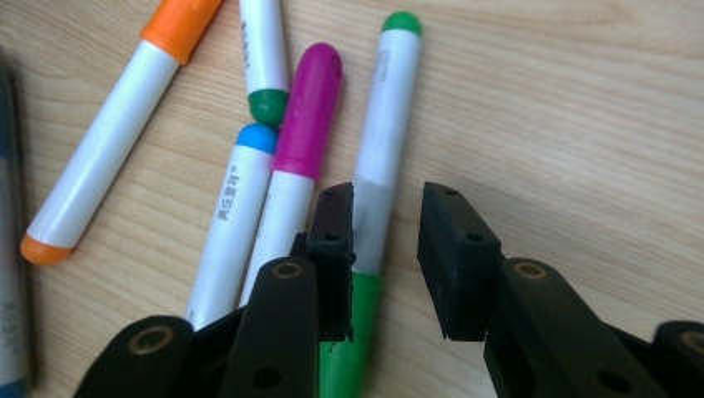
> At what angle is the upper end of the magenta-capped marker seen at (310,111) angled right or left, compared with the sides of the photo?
Right by 13°
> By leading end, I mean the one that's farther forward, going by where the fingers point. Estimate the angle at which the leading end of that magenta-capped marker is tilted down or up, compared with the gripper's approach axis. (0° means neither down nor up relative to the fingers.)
Up by 67°
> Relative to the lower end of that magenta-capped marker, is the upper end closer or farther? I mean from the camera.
Farther
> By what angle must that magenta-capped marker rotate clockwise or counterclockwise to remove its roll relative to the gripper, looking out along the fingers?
Turn it counterclockwise by 12°
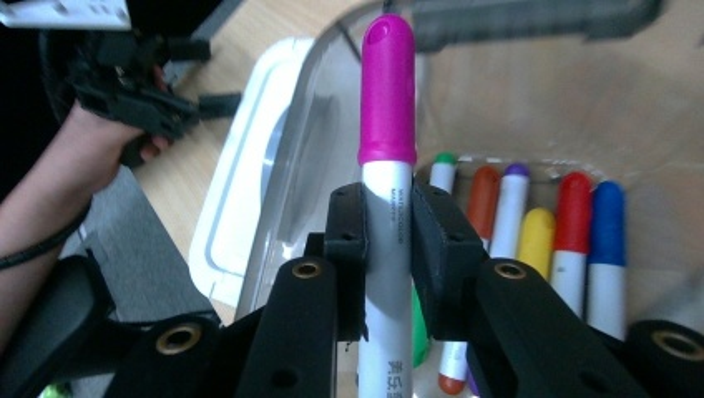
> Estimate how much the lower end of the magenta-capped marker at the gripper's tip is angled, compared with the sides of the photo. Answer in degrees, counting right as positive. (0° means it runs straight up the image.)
1
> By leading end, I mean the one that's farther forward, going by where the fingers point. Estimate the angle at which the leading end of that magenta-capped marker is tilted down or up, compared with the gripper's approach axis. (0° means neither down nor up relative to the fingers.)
Up by 65°
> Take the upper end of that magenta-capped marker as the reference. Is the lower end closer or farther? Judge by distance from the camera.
Closer
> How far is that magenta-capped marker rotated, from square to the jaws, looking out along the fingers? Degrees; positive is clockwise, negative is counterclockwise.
0
